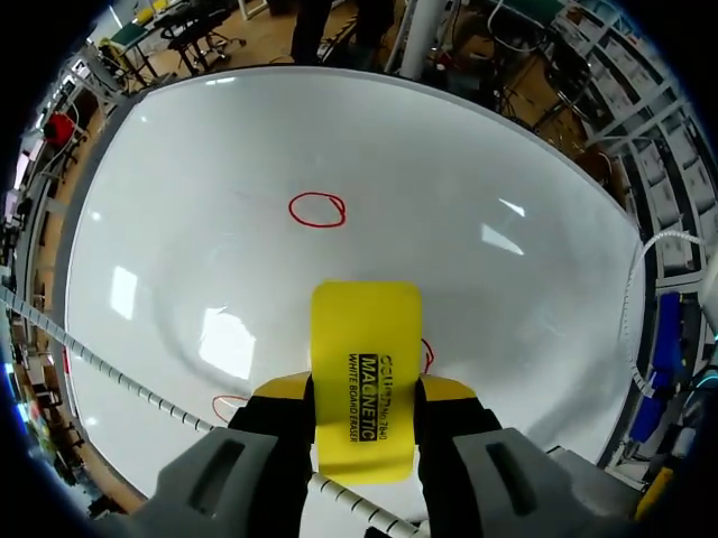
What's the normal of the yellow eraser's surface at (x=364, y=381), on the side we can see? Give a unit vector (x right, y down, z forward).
(0.02, -0.21, -0.98)
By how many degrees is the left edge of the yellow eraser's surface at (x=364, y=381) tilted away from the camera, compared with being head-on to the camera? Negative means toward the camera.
-3
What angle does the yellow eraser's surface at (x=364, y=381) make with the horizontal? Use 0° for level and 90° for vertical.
5°
